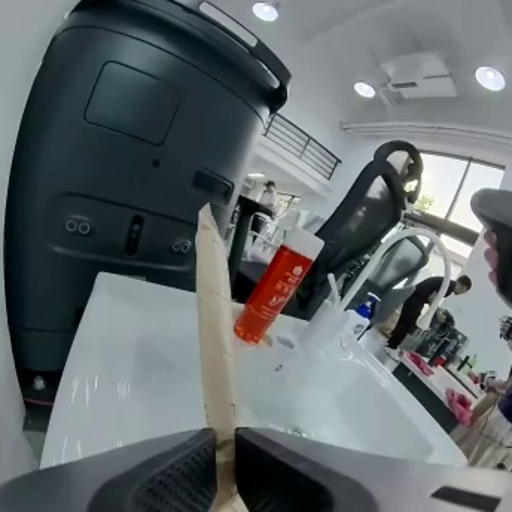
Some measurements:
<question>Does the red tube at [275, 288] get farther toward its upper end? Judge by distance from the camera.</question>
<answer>No.</answer>
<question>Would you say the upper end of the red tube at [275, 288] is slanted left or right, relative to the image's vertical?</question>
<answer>Right.</answer>
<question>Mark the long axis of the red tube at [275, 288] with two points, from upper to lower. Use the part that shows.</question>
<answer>[310, 233] and [241, 340]</answer>
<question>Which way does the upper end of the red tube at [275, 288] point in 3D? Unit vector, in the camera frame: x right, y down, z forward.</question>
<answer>x=0.48, y=-0.86, z=-0.20</answer>
